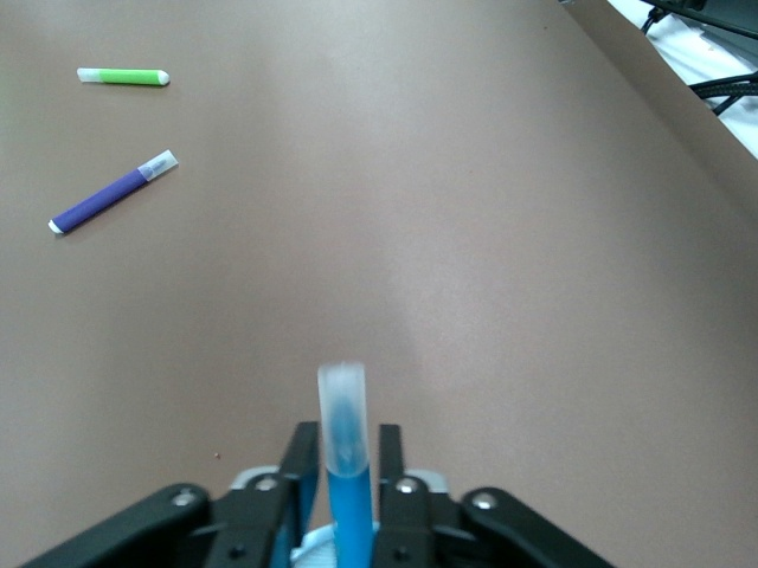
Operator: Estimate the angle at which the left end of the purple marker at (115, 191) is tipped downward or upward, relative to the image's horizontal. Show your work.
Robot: Ends: left (52, 230); right (173, 156)
Result: 31° down
